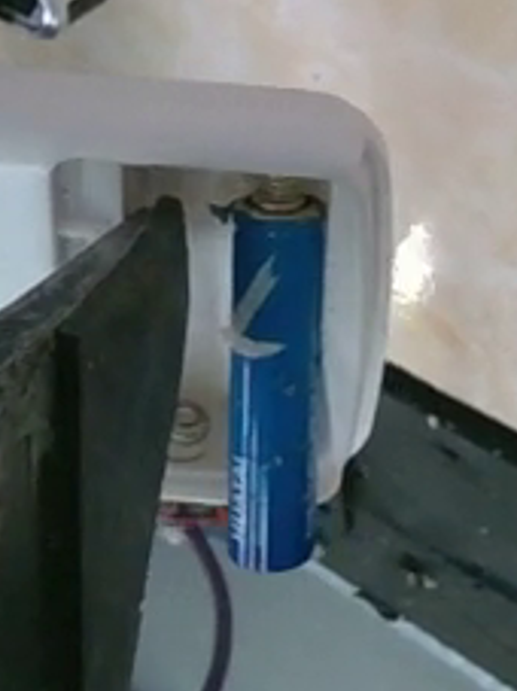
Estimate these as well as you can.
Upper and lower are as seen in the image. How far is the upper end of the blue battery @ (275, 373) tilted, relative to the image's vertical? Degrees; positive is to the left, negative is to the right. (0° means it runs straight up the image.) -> -2
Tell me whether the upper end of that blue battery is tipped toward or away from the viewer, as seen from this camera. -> Toward.
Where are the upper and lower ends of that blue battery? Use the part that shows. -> (281, 187) and (268, 570)
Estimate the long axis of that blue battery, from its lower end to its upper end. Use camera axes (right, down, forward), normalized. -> (0.02, -0.91, -0.42)
